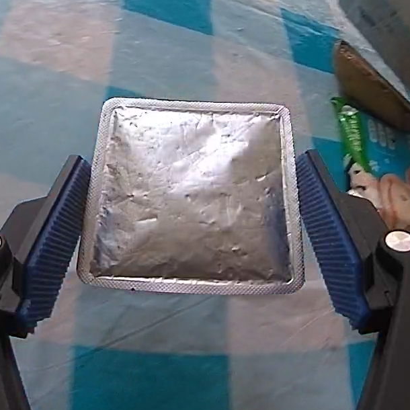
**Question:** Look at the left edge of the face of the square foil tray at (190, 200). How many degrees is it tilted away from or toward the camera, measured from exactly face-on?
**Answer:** 3 degrees away

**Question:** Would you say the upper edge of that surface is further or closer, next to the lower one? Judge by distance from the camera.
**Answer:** further

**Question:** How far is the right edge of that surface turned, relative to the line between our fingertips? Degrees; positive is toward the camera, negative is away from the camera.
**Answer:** 3

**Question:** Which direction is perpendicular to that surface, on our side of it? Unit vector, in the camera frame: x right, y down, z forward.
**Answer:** (-0.02, -0.39, -0.92)

